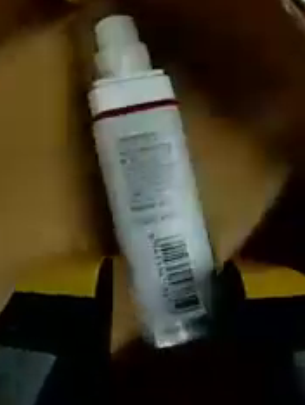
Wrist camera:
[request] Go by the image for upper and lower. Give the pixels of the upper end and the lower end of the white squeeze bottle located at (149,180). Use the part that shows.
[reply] (113,15) and (188,342)
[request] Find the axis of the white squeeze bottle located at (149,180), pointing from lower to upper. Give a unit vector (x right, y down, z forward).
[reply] x=-0.22, y=-0.98, z=0.00
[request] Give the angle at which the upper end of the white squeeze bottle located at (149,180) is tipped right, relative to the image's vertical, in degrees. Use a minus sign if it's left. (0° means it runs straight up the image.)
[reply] -13
